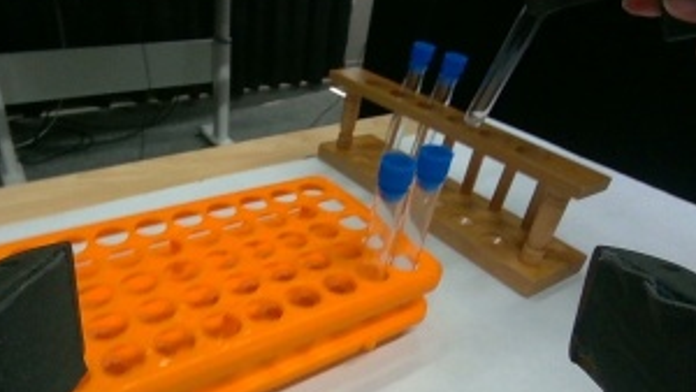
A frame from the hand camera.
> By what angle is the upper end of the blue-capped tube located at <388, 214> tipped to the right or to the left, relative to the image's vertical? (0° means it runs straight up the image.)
Right by 11°
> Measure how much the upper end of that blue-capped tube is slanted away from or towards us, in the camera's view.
Towards by 41°
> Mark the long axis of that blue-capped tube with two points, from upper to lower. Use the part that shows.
<400, 151> and <376, 276>
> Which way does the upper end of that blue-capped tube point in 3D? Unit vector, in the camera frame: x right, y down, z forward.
x=0.08, y=-0.77, z=-0.63
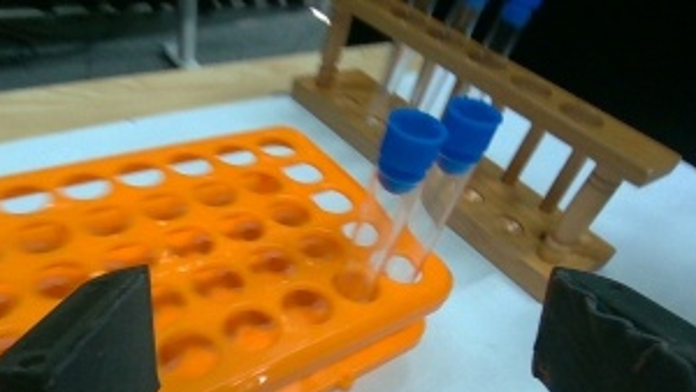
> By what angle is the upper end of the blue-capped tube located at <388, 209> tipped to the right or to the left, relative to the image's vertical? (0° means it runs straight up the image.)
Right by 20°
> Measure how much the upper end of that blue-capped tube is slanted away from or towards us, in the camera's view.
Towards by 44°
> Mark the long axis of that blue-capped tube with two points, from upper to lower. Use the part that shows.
<423, 112> and <354, 300>
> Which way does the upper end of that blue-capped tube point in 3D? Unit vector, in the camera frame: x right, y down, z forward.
x=0.20, y=-0.72, z=-0.66
